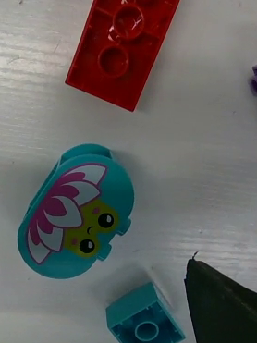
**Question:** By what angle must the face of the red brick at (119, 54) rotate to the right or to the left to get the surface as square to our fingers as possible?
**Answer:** Turn it 5 degrees to the left.

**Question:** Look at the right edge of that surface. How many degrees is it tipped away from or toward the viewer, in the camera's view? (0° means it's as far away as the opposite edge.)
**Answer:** 7 degrees away from the viewer.

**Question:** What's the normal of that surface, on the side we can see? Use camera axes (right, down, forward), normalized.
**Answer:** (0.15, 0.20, -0.97)

